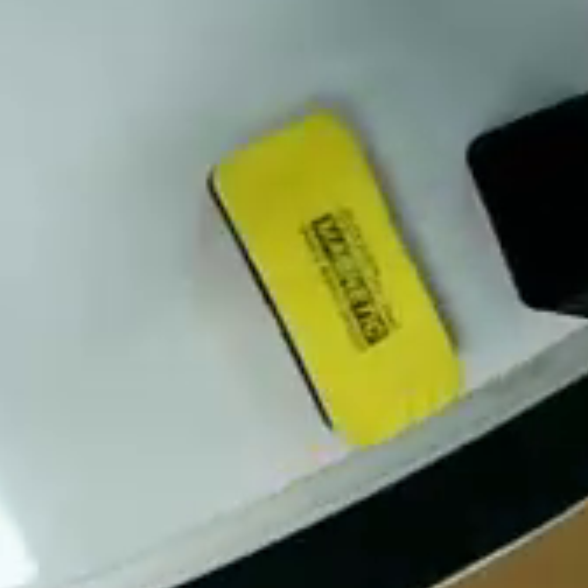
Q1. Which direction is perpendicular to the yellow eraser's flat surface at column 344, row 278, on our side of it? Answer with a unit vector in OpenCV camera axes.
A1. [0.21, 0.02, -0.98]

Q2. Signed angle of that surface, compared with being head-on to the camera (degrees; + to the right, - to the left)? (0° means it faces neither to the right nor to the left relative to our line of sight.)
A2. 16

